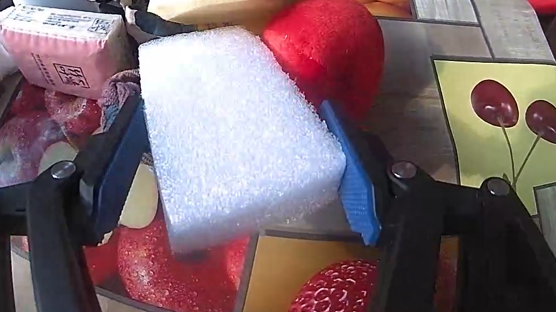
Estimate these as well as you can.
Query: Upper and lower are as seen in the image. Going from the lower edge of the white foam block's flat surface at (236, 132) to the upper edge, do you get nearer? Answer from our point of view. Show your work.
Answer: Normal (right, down, forward): x=0.05, y=-0.56, z=-0.83
Result: nope
